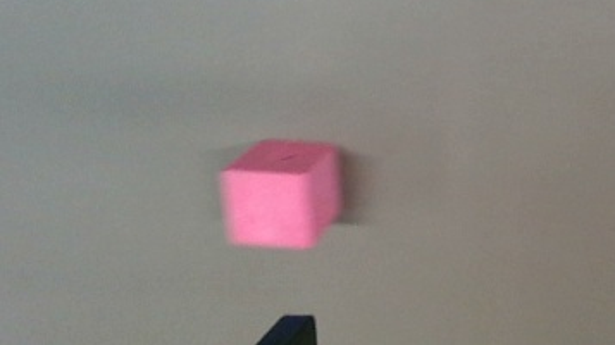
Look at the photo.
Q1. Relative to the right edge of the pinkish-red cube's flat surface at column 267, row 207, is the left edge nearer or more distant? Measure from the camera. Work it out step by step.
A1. Normal (right, down, forward): x=-0.37, y=0.39, z=-0.84
Result: more distant

